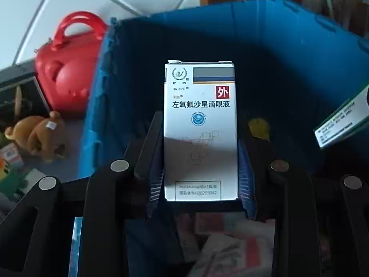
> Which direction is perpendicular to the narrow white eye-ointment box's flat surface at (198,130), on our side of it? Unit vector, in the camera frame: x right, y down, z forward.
[-0.05, 0.03, -1.00]
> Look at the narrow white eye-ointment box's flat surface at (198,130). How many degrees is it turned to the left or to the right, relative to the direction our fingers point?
0°.
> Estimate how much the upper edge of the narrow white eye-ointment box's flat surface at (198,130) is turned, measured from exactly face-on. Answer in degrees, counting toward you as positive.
0
